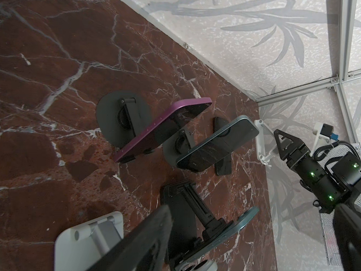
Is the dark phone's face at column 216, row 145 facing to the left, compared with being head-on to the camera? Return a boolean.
false
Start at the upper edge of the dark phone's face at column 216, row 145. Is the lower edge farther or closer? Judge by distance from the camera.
farther
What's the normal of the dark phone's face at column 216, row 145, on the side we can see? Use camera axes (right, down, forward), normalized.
x=0.13, y=0.79, z=-0.60
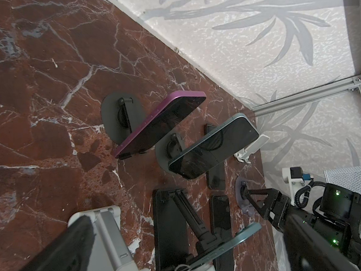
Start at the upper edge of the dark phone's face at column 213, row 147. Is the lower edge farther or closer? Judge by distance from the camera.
farther
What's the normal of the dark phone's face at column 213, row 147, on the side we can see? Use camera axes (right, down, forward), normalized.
x=0.16, y=0.73, z=-0.66
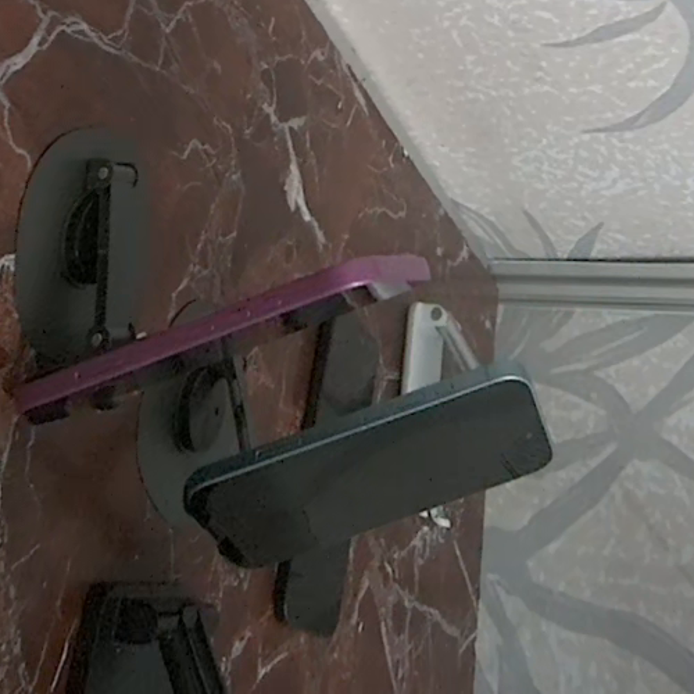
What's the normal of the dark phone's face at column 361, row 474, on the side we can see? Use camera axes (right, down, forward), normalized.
x=0.13, y=0.81, z=-0.57
